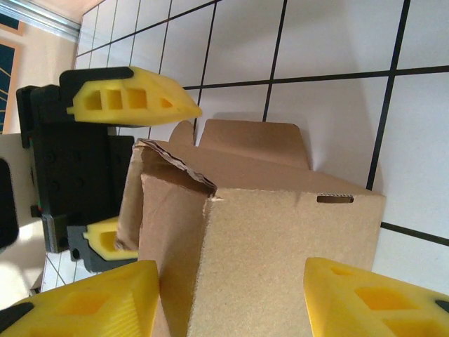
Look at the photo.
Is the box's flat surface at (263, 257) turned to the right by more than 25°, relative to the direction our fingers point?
yes
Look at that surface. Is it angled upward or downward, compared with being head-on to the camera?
downward
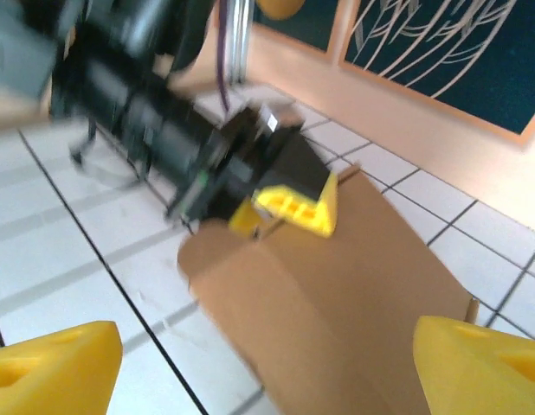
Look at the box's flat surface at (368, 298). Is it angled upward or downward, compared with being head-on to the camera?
upward
